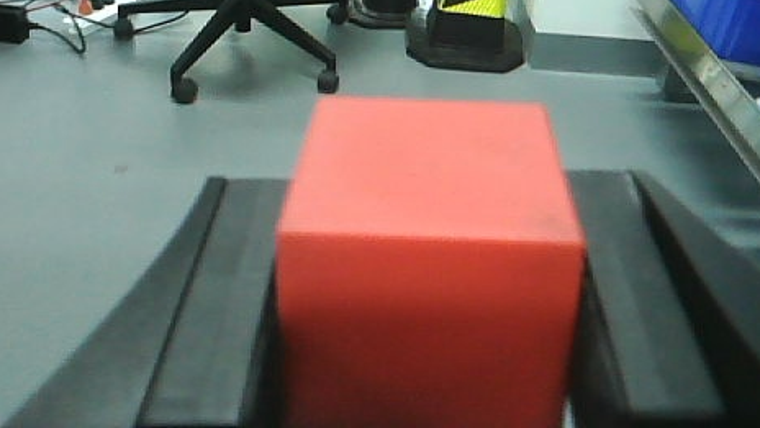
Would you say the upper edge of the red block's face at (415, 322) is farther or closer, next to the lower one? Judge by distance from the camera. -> closer
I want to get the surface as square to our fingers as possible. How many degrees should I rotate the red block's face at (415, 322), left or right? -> turn it 5° left
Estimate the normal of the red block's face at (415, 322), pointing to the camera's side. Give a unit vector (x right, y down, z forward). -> x=0.07, y=0.54, z=-0.84
